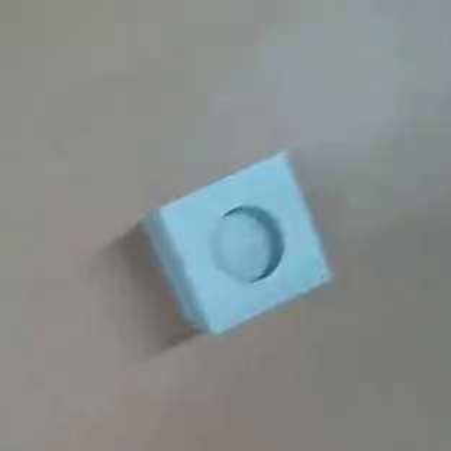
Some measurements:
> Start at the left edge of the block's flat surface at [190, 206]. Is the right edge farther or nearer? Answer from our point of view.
farther
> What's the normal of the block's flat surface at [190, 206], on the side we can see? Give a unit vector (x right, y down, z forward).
[0.22, -0.05, -0.97]
